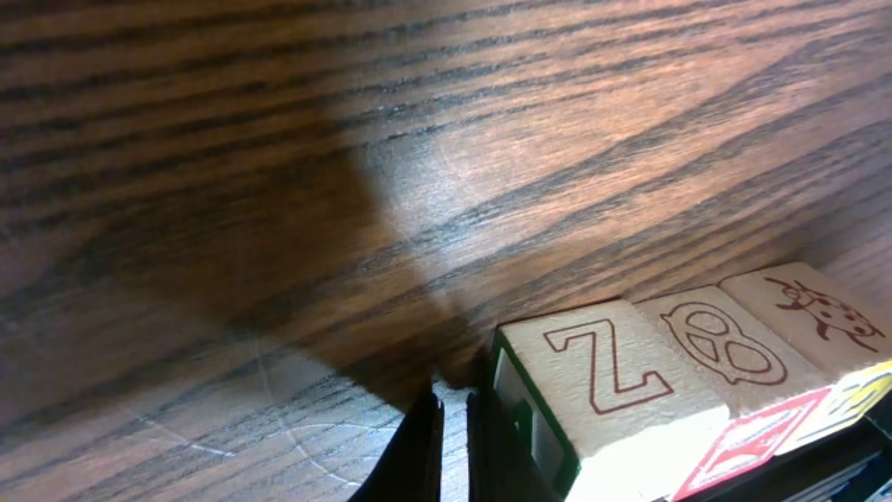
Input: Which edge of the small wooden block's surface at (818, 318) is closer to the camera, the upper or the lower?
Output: the lower edge
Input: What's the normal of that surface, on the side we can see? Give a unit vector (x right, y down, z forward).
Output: (0.06, -0.80, -0.60)
